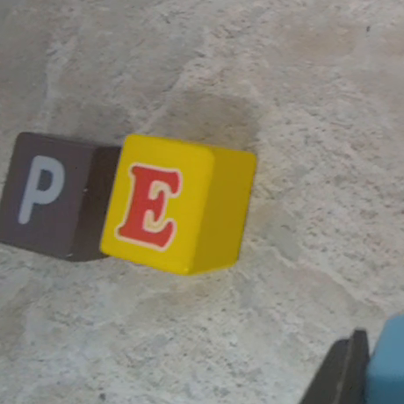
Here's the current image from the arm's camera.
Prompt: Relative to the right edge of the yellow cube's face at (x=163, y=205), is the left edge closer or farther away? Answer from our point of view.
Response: Farther away.

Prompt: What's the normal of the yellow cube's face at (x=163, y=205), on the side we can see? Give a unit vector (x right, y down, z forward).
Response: (-0.61, 0.00, -0.79)

